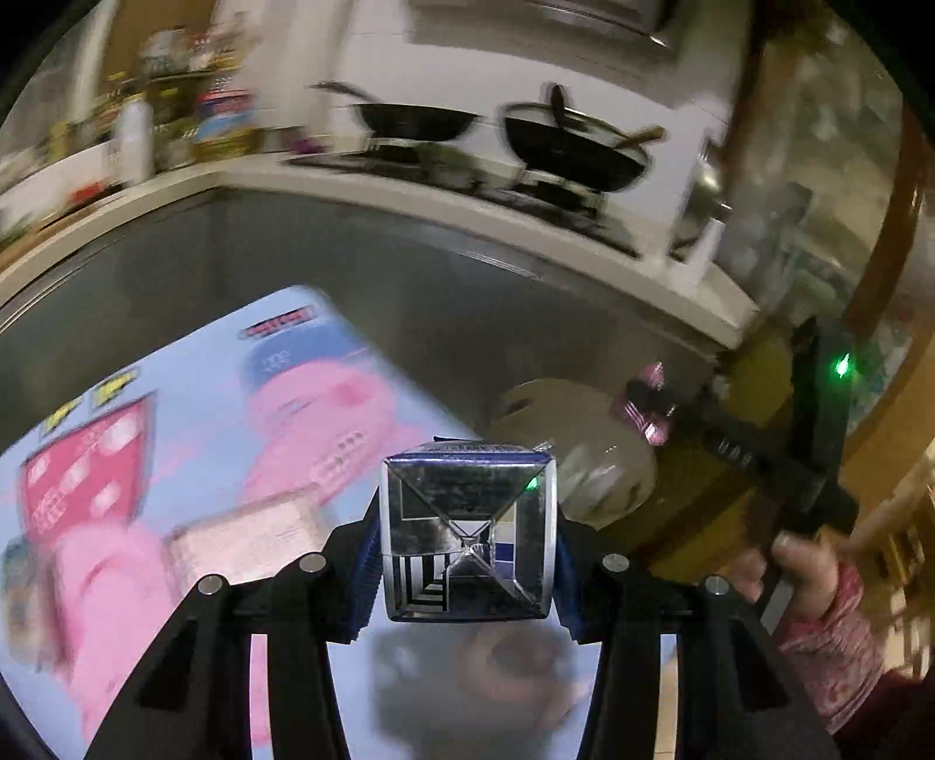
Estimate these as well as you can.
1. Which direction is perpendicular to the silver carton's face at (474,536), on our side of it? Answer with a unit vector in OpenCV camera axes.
x=0.01, y=-0.27, z=-0.96
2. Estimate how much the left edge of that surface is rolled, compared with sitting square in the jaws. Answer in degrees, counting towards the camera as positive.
-1
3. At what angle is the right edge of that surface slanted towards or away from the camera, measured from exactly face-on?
Away by 2°.
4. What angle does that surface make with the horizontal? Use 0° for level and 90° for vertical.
33°.
